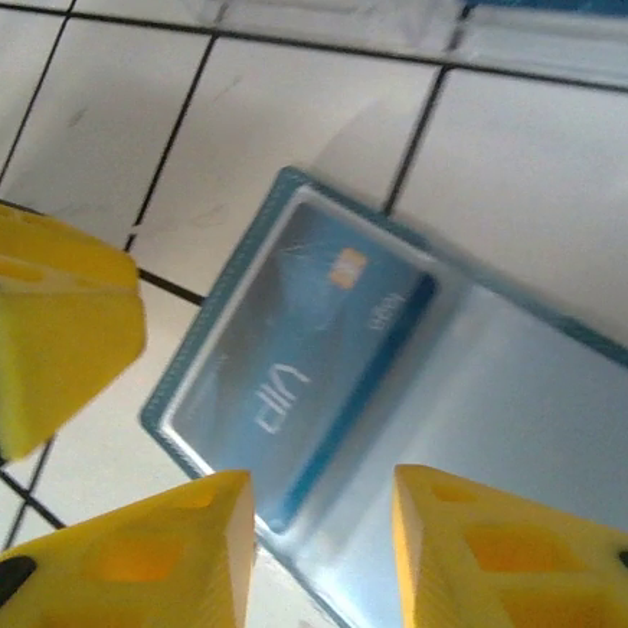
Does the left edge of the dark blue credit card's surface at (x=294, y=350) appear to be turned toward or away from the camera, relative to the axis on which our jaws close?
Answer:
Away
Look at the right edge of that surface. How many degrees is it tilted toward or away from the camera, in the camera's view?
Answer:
Toward by 30 degrees
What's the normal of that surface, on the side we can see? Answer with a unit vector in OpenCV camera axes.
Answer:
(-0.47, -0.16, -0.87)
